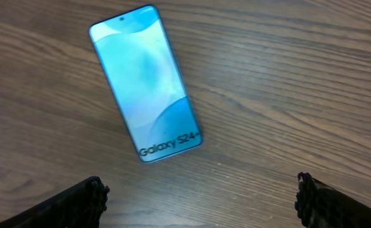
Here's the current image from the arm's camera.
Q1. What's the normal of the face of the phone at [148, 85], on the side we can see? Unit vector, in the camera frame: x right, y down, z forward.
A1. (-0.05, 0.15, -0.99)

